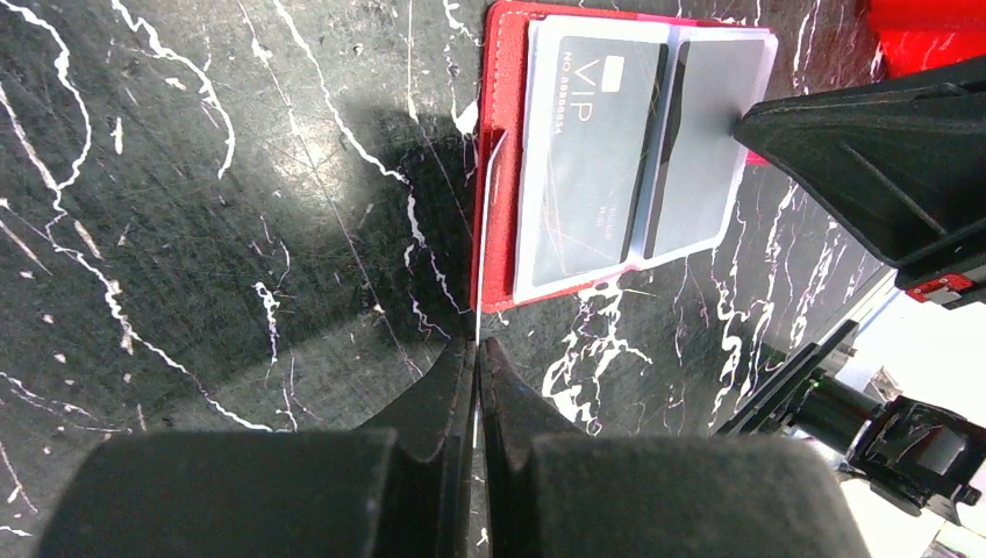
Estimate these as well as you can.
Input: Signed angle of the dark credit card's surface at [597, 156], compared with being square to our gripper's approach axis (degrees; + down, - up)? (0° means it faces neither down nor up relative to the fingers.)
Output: -21
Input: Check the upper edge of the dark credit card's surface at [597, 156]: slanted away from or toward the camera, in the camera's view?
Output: toward
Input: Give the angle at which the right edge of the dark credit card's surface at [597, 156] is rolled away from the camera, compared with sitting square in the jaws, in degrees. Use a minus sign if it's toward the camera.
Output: 34
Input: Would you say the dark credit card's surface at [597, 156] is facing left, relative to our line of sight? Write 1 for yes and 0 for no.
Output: 0
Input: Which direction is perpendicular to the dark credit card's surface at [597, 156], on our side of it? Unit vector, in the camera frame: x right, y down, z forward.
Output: (0.57, 0.40, -0.72)
